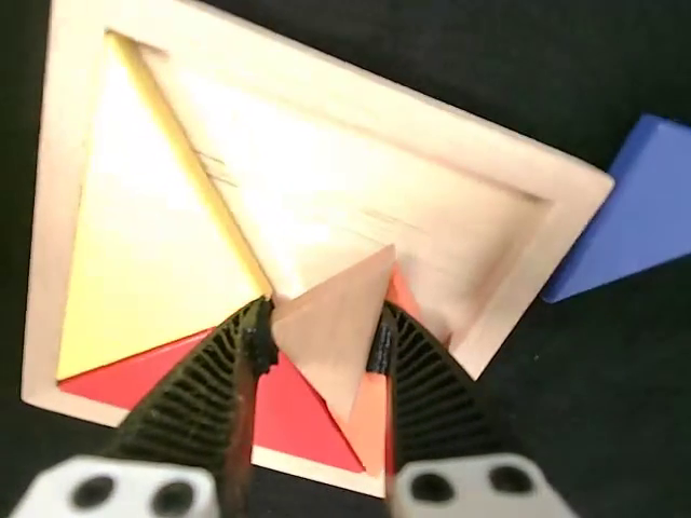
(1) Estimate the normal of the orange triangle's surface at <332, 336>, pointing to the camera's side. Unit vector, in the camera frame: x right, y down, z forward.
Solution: (0.06, 0.37, -0.93)
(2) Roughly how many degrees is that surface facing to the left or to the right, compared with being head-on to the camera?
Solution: 2 degrees right
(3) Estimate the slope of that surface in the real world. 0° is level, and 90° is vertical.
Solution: 10 degrees
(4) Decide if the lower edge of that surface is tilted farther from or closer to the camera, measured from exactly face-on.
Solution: farther
